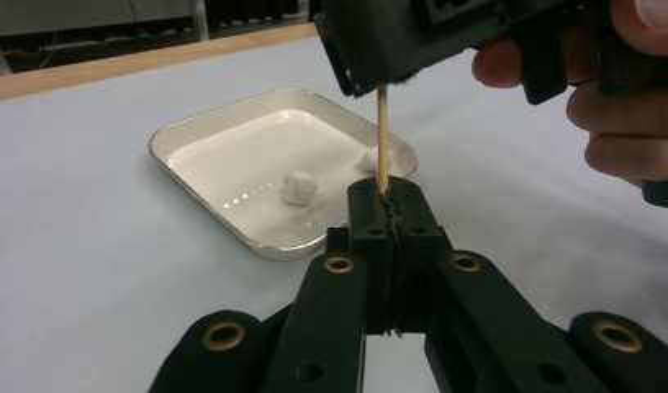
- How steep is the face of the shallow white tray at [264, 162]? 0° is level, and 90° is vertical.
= 0 deg
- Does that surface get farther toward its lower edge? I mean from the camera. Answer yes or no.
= no
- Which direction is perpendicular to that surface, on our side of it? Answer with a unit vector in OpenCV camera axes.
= (0.10, -0.73, -0.67)
